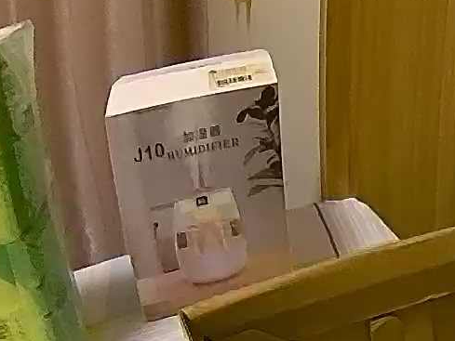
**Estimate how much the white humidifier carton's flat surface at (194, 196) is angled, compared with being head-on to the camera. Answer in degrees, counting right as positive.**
1

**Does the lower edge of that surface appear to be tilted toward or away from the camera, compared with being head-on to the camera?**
away from the camera

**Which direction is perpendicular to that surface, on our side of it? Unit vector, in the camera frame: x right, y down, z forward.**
x=0.06, y=0.33, z=-0.94

